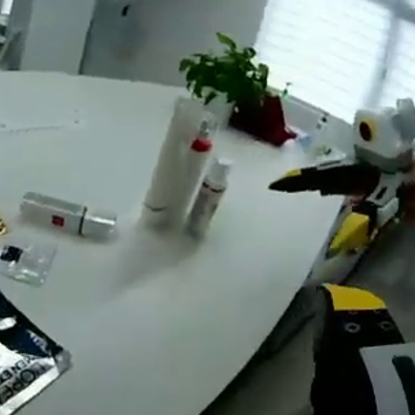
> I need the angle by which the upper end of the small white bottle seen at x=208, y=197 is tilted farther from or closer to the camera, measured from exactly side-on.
Closer by 25°.
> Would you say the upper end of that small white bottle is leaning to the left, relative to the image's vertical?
Nope.
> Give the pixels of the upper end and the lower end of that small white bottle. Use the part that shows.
x=224, y=159 and x=192, y=235
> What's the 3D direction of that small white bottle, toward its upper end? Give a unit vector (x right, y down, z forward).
(0.35, -0.83, -0.44)
